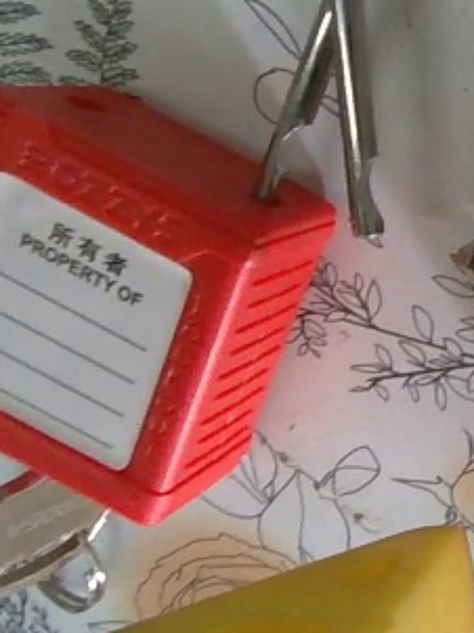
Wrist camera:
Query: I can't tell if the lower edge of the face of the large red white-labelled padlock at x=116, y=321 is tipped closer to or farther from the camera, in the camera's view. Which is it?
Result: Farther.
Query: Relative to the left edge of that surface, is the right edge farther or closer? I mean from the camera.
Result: Closer.
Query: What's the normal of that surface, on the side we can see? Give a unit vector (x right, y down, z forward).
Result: x=-0.56, y=0.28, z=-0.78
